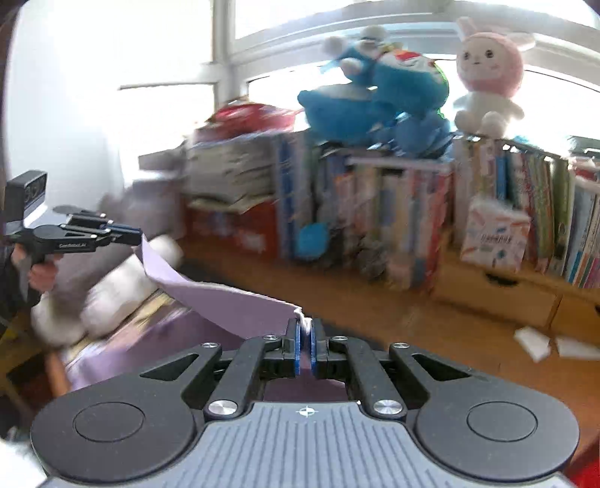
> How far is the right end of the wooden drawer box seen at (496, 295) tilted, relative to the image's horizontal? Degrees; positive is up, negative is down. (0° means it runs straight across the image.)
-16
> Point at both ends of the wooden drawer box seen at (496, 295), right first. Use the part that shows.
(554, 312) and (436, 278)
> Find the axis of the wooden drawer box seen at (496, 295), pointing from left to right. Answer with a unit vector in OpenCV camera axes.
[0.78, 0.20, -0.59]
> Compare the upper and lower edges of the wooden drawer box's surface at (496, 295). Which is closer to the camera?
the upper edge
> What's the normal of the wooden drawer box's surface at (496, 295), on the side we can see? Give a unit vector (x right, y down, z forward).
[-0.62, 0.22, -0.75]
